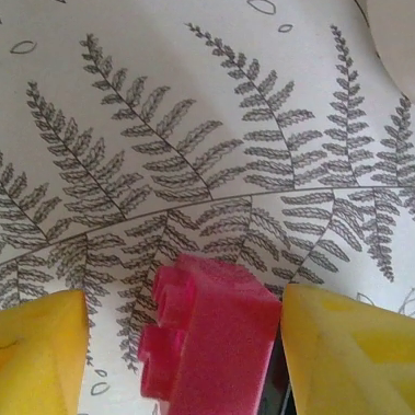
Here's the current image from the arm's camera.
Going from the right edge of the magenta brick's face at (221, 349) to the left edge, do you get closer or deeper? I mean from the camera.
closer
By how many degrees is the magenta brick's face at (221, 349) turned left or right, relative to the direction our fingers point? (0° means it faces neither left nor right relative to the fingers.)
8° right
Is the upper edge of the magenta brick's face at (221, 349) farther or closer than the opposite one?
closer
